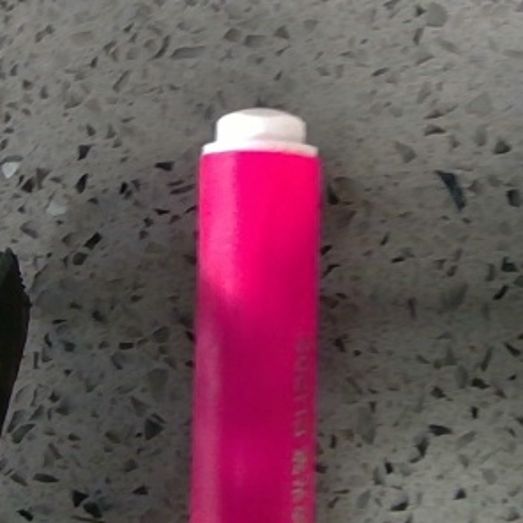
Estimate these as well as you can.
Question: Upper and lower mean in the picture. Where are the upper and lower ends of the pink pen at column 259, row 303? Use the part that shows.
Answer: column 264, row 110 and column 253, row 522

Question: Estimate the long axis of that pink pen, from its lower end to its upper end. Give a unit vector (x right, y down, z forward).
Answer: (0.03, -1.00, -0.01)

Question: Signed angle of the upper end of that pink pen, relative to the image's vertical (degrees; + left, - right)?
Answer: -2

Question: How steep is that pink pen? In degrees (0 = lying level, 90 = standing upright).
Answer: 1 degree

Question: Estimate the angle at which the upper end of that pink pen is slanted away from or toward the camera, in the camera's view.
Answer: Toward by 4 degrees

